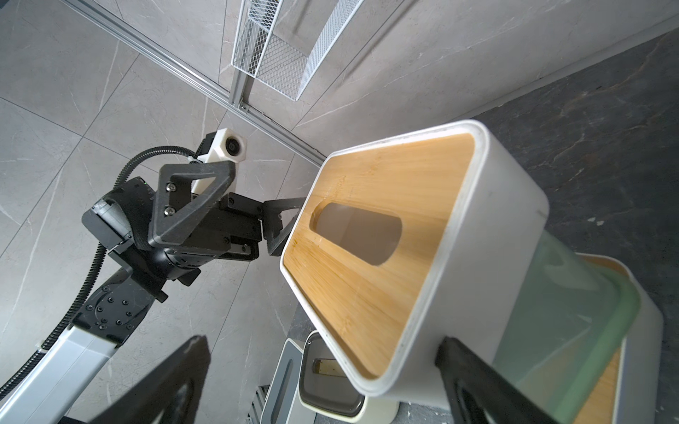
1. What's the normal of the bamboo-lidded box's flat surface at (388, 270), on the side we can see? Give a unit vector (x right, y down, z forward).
x=-0.80, y=-0.40, z=-0.45
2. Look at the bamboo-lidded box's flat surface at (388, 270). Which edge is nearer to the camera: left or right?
the right edge
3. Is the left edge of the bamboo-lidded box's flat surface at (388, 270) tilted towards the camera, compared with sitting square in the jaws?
no
